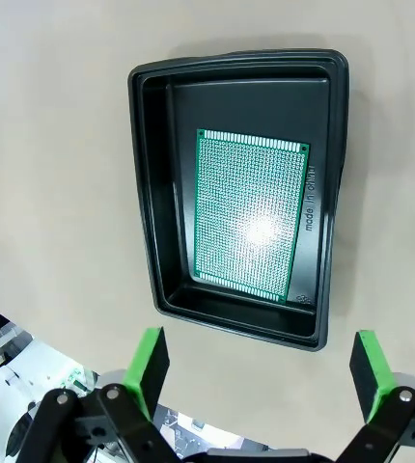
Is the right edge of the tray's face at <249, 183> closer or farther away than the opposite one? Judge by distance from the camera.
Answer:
closer
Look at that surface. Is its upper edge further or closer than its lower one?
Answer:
closer
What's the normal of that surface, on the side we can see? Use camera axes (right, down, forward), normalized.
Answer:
(-0.46, 0.36, -0.81)
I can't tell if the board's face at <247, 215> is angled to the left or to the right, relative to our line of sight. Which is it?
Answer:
left
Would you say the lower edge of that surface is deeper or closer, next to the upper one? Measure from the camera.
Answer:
deeper
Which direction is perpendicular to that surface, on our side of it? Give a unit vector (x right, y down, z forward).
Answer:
(-0.47, 0.37, -0.80)
